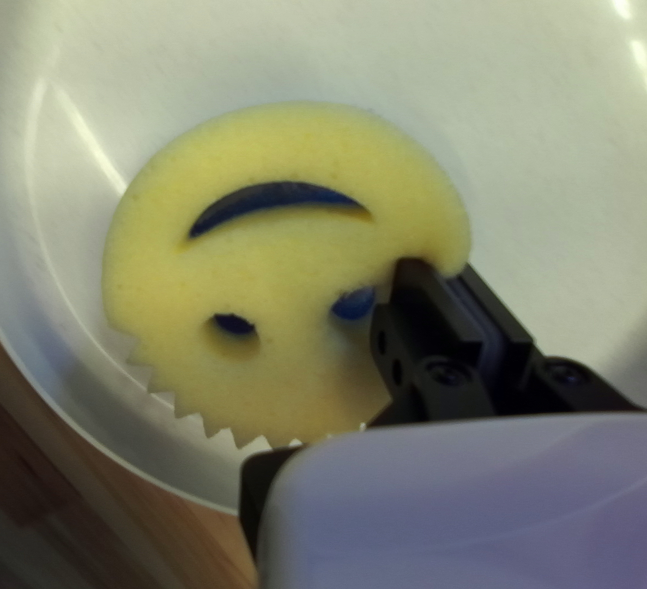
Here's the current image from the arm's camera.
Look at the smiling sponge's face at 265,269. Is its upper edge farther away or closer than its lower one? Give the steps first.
Normal (right, down, forward): [0.05, 0.45, -0.89]
Result: closer
